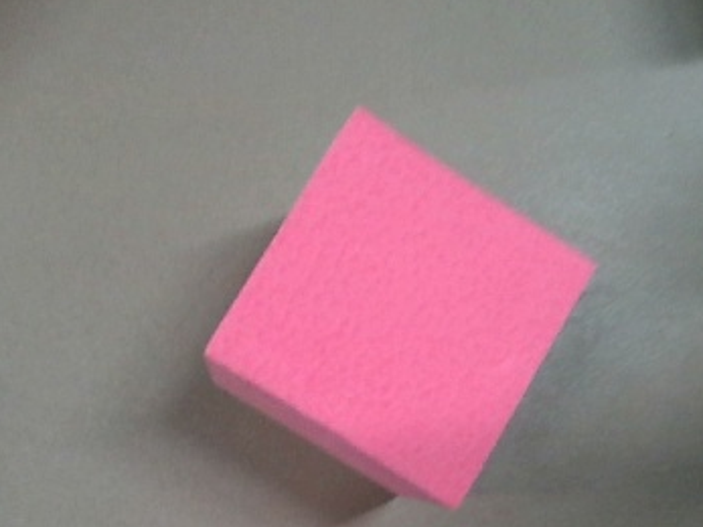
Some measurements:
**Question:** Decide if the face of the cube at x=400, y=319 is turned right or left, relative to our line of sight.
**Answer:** right

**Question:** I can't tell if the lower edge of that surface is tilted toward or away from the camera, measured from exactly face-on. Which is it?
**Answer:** toward

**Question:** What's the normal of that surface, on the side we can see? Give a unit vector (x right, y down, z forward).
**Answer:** [0.14, -0.24, -0.96]

